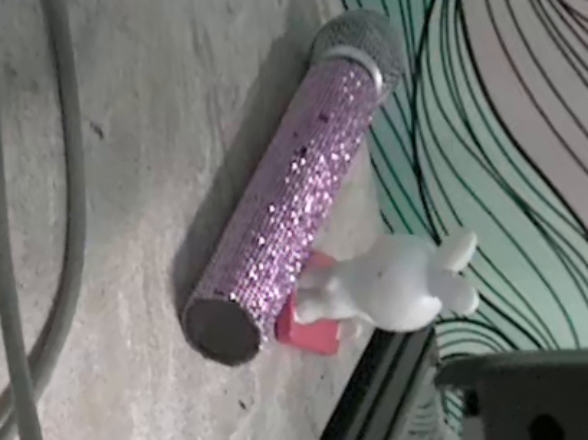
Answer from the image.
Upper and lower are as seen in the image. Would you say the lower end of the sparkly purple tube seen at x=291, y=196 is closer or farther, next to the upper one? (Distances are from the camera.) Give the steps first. Ends: lower x=212, y=359; upper x=378, y=15
Axis, upper to lower (right, down, forward): [-0.28, 0.59, -0.76]
Result: closer
